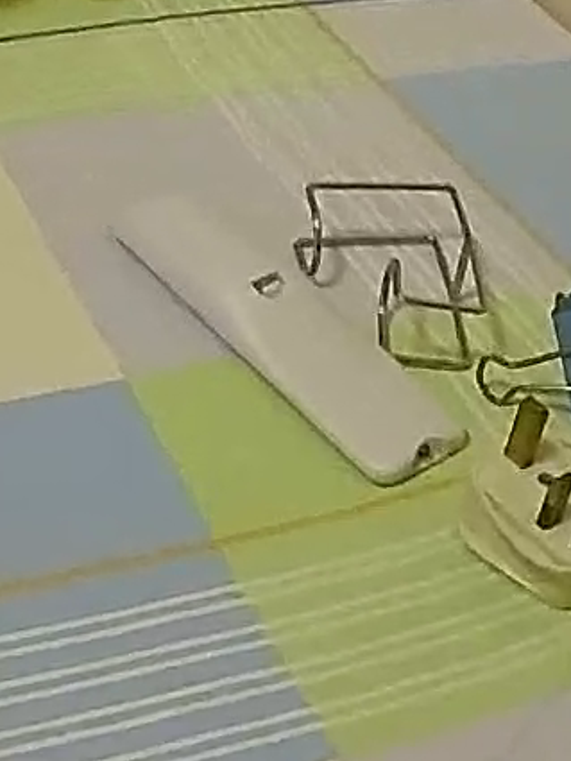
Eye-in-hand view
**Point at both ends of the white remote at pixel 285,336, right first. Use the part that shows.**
434,474 and 136,198

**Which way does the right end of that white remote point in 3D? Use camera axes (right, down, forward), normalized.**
x=0.64, y=0.61, z=-0.47

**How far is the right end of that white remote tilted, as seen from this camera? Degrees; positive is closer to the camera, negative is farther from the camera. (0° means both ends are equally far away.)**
30

